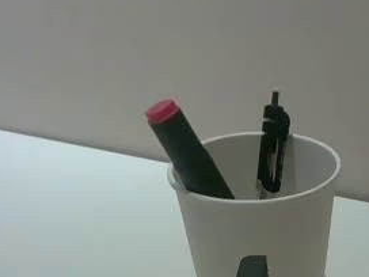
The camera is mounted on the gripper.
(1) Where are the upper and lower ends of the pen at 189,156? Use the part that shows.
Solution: 154,105 and 223,204
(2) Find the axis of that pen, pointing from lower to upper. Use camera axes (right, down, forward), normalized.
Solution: [-0.49, -0.75, -0.44]
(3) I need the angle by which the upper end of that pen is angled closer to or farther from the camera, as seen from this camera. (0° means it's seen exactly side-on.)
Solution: 28° closer to the camera
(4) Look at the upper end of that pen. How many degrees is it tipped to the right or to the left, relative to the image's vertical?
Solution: 35° to the left
